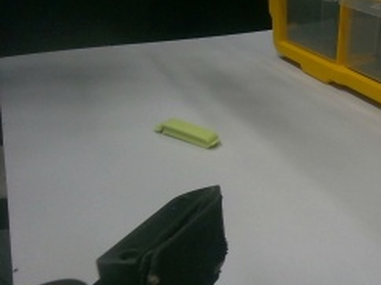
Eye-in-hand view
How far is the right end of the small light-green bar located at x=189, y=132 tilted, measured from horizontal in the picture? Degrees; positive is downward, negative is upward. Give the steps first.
Ends: right x=219, y=142; left x=156, y=122
Result: 17
